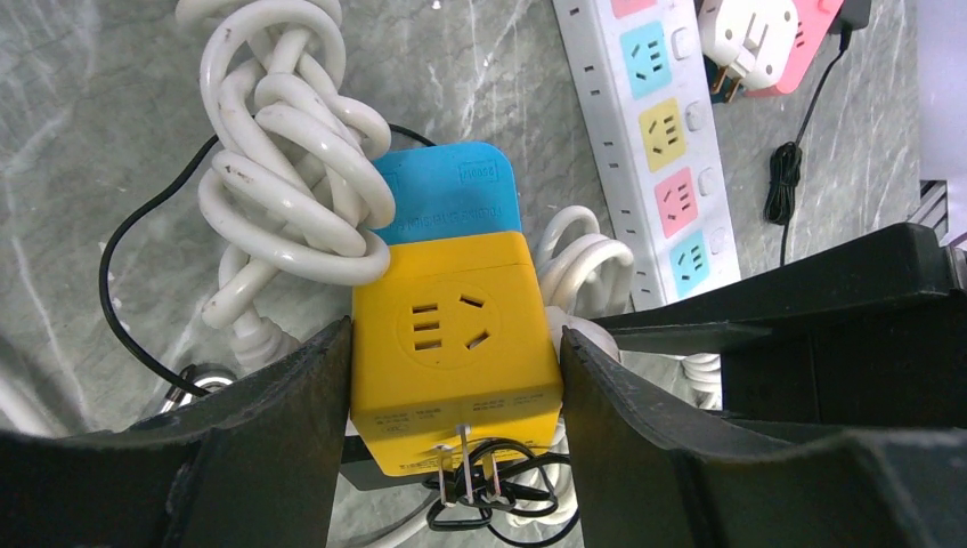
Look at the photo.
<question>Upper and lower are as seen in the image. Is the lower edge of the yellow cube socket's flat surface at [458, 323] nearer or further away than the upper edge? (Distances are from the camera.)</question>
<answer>nearer</answer>
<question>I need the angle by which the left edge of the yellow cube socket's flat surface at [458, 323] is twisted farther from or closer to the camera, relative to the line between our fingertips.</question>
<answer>1° farther</answer>
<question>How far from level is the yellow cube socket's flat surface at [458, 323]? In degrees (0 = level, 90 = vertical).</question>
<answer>54°</answer>
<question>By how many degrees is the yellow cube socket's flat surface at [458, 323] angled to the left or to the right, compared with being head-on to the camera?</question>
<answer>4° left</answer>
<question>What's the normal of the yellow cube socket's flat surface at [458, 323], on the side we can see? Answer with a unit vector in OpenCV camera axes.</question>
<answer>[-0.01, -0.58, -0.81]</answer>
